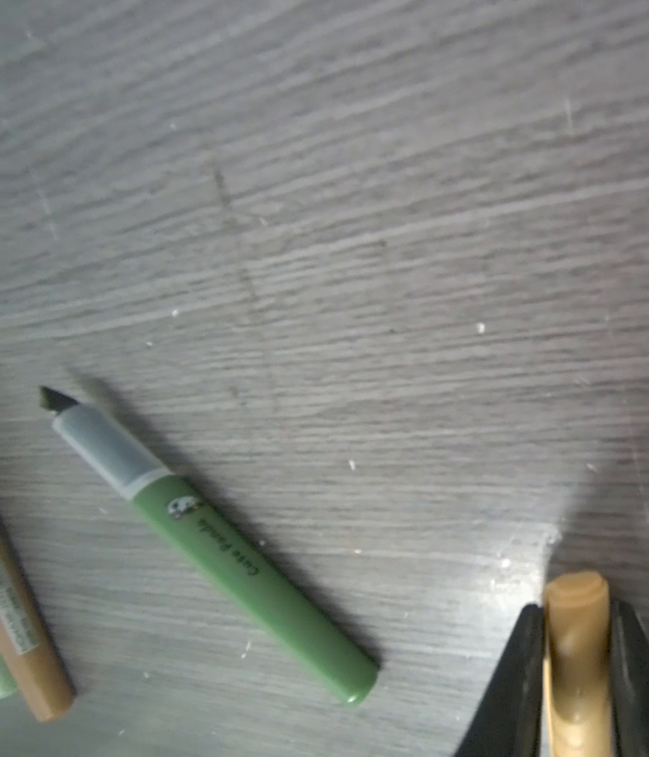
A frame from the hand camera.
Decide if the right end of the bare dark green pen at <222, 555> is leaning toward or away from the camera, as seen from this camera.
toward
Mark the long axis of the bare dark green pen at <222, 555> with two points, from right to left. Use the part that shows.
<368, 692> and <43, 386>
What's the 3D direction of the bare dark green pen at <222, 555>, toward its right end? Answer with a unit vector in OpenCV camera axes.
[0.64, 0.64, -0.42]
